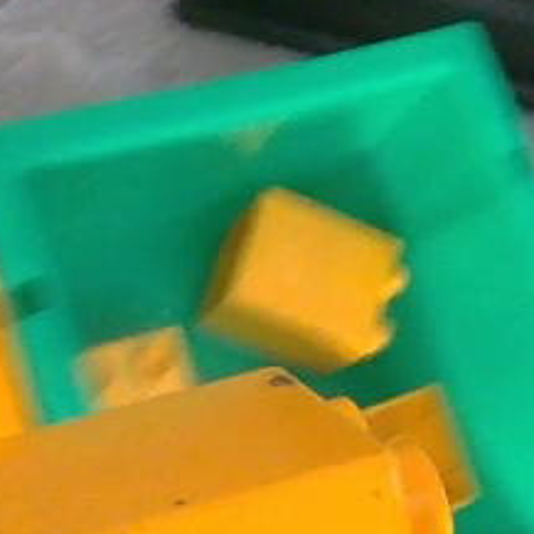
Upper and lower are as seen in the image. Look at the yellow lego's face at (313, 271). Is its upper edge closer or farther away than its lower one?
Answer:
Farther away.
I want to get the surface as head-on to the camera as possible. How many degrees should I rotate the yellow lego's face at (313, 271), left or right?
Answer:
Turn it left by 21 deg.
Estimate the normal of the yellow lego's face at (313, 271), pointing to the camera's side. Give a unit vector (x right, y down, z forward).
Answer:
[0.31, -0.22, -0.92]
